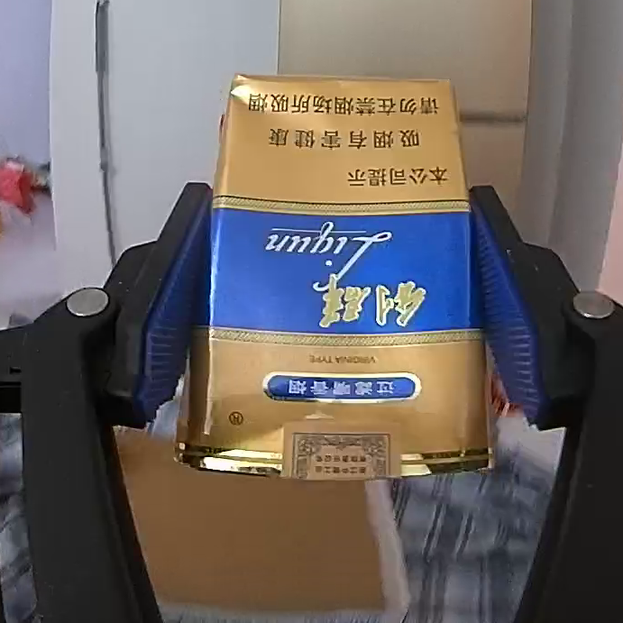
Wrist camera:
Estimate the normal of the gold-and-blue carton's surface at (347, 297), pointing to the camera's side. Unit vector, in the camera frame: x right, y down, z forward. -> (-0.03, -0.24, -0.97)
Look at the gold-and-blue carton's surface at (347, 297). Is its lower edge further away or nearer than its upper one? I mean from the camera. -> Nearer
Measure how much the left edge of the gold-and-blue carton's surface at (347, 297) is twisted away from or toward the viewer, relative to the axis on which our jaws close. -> 0 degrees
